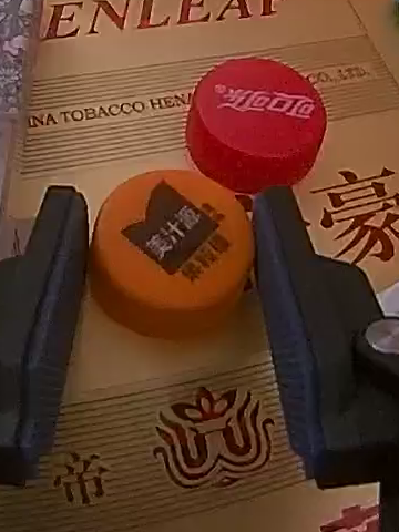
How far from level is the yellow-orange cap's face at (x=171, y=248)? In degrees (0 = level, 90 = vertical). 4°.
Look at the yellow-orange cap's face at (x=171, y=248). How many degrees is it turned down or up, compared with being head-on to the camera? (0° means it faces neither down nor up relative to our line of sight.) Up by 23°.
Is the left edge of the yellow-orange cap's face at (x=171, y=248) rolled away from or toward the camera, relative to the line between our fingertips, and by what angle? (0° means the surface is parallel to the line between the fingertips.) Toward by 3°.
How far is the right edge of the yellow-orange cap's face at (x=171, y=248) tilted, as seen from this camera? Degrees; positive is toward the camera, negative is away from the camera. -4
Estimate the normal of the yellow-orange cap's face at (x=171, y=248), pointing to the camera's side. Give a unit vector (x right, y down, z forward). x=0.09, y=-0.37, z=-0.92
